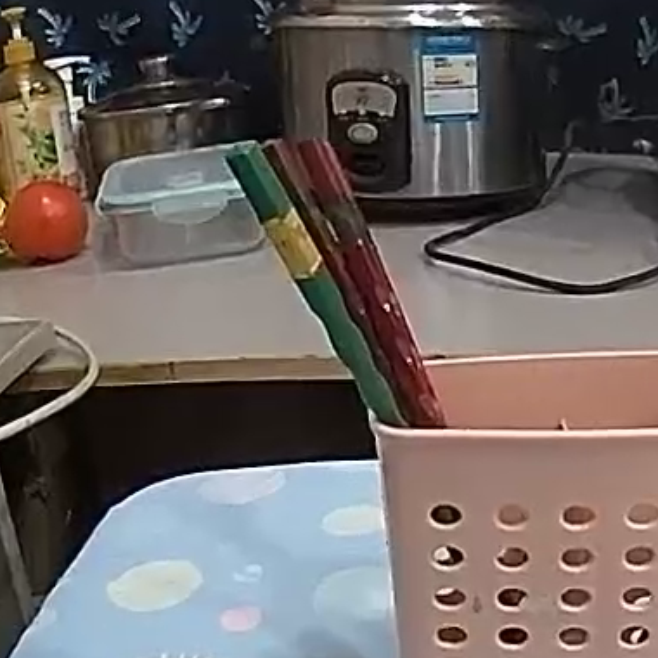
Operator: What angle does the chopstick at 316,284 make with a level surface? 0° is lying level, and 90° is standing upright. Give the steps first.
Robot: Ends: lower 393,427; upper 237,143
Axis, upper to lower (right, down, forward): x=0.40, y=0.75, z=0.53
Up: x=-0.10, y=-0.94, z=-0.32
Result: 66 degrees.
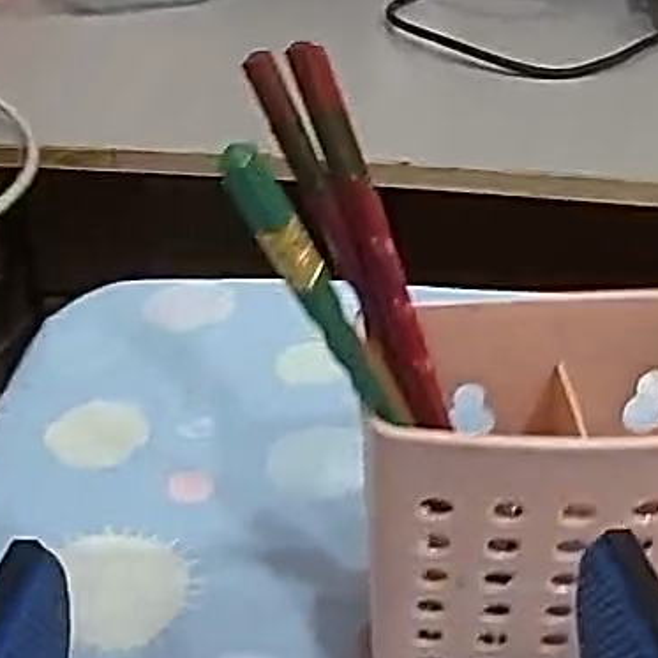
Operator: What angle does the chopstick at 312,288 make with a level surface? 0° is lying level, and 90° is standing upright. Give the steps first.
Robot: Ends: lower 395,430; upper 229,146
Axis, upper to lower (right, down, forward): x=0.33, y=0.56, z=0.76
Up: x=-0.03, y=-0.80, z=-0.60
Result: 66 degrees.
